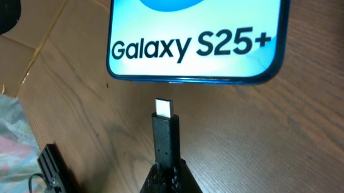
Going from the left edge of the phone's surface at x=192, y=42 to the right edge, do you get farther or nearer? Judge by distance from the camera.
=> Nearer
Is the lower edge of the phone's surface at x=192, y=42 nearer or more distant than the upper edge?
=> Nearer
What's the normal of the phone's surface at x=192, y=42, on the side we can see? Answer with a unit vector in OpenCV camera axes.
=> (-0.44, -0.11, -0.89)
